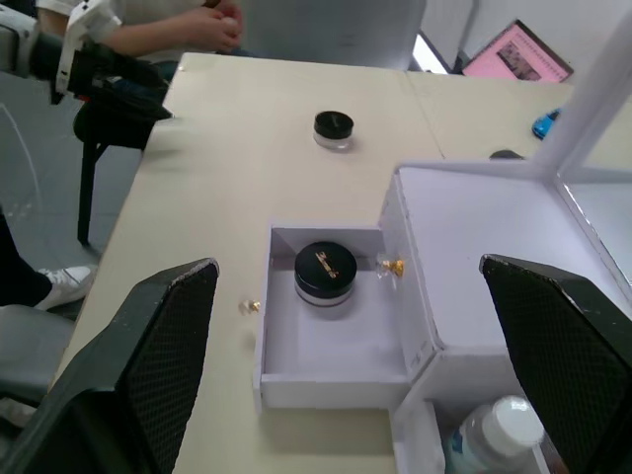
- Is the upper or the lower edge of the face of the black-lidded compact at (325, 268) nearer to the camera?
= Lower.
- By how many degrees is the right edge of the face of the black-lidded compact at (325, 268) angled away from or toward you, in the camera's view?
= 4 degrees away.
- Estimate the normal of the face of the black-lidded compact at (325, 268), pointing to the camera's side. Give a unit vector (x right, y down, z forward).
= [0.03, -0.60, -0.80]
